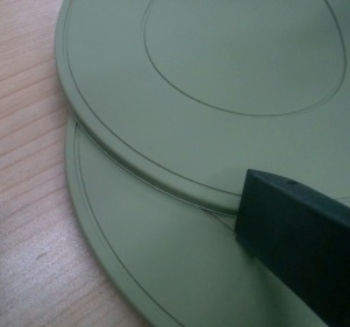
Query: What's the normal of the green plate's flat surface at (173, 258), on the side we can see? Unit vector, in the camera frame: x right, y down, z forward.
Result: (0.29, -0.44, -0.85)
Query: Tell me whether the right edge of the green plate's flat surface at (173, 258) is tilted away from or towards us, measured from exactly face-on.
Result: Away
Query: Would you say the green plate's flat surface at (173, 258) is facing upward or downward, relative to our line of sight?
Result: Up
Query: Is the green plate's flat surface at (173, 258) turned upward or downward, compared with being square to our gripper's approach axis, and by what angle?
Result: 43° up
